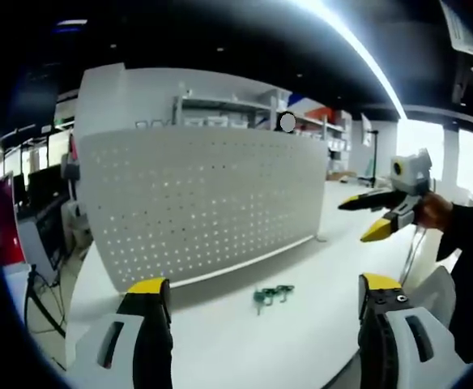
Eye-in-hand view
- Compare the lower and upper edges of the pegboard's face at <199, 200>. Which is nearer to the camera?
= upper
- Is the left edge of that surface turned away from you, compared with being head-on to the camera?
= no
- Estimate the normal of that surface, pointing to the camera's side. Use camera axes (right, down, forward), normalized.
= [0.46, 0.22, -0.86]
